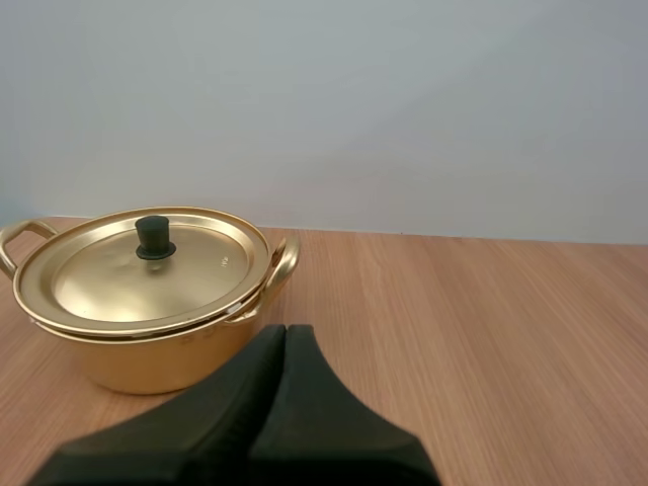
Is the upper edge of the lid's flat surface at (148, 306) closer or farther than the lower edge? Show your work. Normal (right, down, forward): (0.04, -0.87, -0.49)
Result: farther
